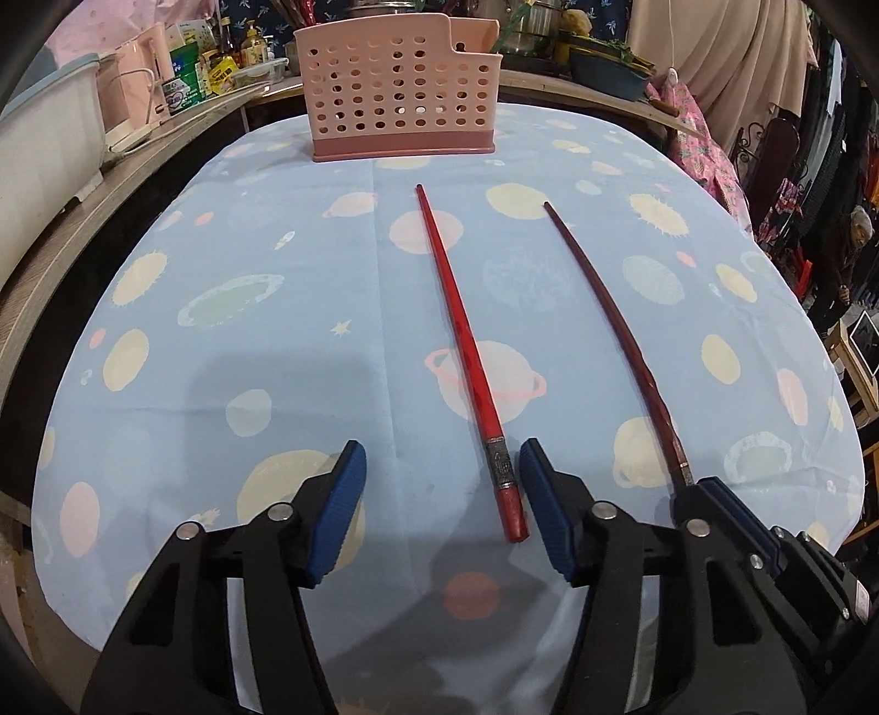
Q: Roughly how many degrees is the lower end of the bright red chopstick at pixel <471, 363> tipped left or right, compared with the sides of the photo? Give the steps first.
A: Ends: lower <519, 542>; upper <418, 184>
Result: 16 deg right
